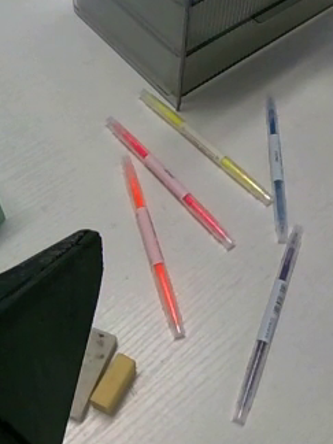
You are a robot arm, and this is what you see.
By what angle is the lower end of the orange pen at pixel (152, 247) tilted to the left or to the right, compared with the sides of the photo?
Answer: Right by 17 degrees.
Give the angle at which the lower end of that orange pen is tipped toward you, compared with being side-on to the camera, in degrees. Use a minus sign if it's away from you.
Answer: 26
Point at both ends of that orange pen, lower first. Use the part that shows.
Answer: (180, 338) and (124, 157)
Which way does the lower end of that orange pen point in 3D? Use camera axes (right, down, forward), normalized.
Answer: (0.28, 0.84, -0.46)
